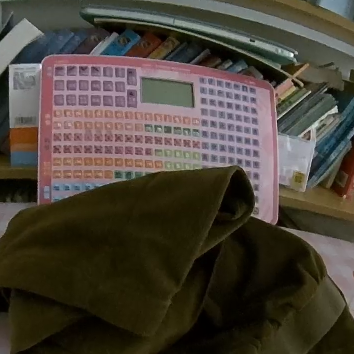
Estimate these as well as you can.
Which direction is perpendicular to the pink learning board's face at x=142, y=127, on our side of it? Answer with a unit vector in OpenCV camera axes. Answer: [0.29, -0.13, -0.95]
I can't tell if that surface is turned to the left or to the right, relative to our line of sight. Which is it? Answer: To the right.
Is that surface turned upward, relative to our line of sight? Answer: Yes.
